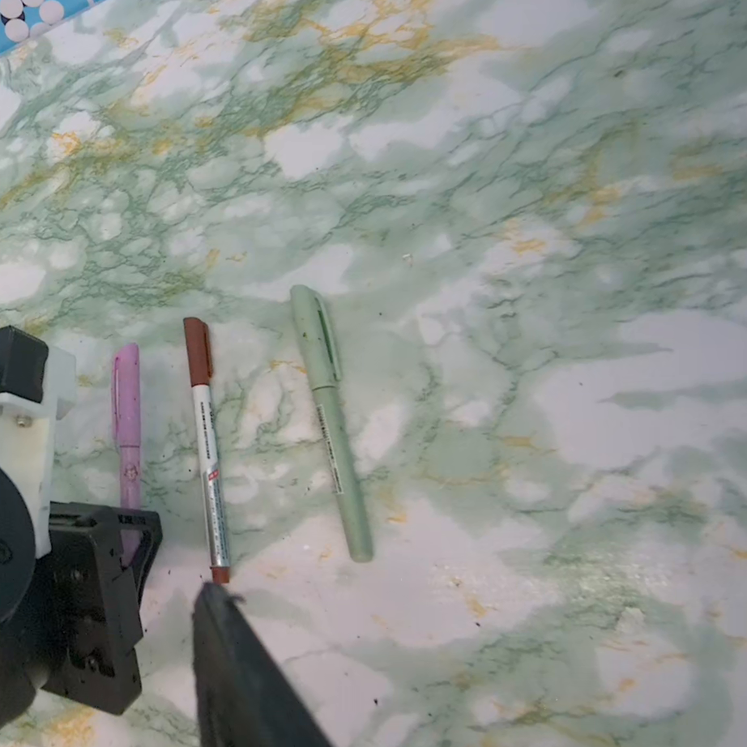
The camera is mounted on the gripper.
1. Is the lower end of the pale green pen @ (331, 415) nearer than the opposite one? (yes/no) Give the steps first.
Ends: lower (362, 561); upper (303, 283)
Axis, upper to lower (right, down, forward): (0.20, 0.95, -0.24)
Result: yes
